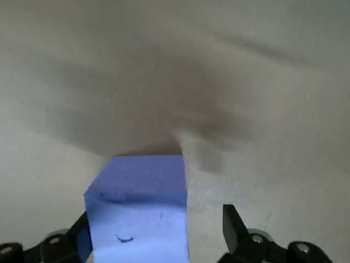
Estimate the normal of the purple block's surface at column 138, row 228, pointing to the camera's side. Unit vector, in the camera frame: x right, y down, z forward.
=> [-0.01, 0.21, -0.98]
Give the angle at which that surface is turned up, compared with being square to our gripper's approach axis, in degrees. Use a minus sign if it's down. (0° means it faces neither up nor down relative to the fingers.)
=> -6
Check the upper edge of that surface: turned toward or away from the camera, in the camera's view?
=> Toward
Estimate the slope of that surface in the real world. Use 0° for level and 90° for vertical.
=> 2°
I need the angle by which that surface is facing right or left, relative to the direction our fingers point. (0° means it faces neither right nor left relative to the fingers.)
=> 0°
